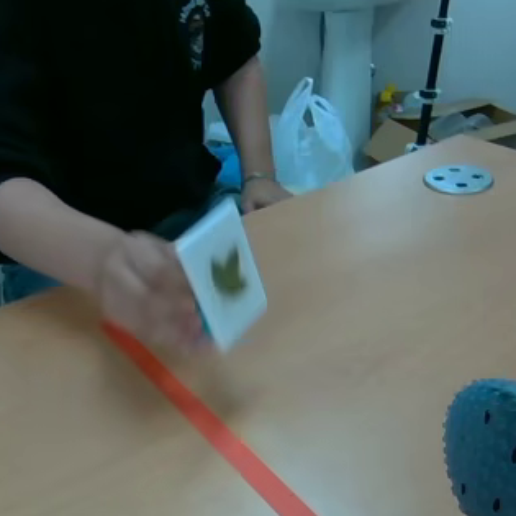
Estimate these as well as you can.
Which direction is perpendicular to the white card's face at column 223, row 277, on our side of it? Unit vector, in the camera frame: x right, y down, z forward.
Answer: [0.79, 0.00, -0.61]
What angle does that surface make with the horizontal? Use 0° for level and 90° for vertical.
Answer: 73 degrees.
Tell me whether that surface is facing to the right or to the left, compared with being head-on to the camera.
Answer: To the right.
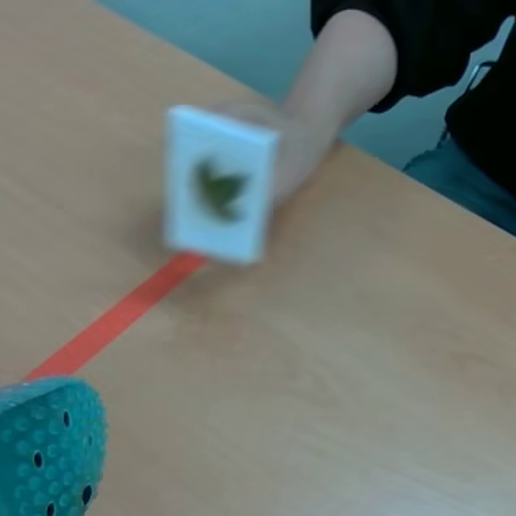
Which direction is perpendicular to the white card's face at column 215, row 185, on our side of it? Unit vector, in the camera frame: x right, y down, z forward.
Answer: [-0.19, 0.45, -0.87]
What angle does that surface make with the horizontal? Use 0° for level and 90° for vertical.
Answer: 77 degrees.
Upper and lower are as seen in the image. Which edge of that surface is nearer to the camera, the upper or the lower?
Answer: The upper edge.
